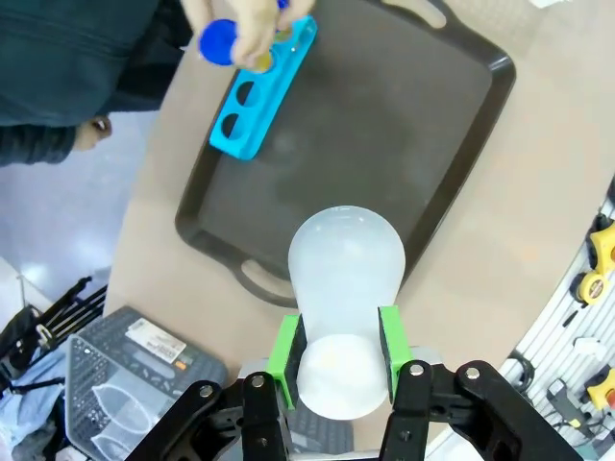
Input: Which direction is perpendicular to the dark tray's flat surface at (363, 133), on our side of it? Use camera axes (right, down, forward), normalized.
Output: x=-0.13, y=0.25, z=-0.96
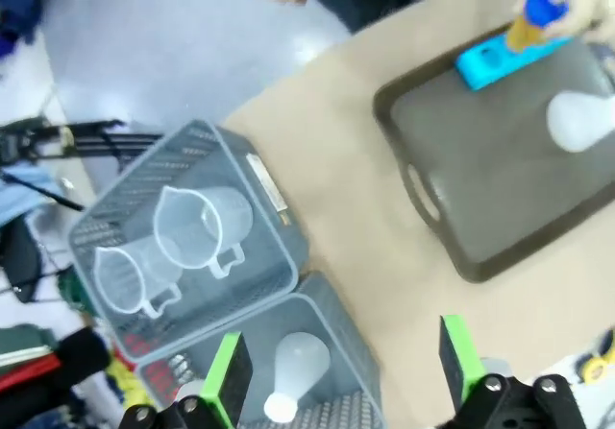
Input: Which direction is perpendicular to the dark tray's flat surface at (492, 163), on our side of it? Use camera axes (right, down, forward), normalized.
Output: x=-0.21, y=0.13, z=-0.97
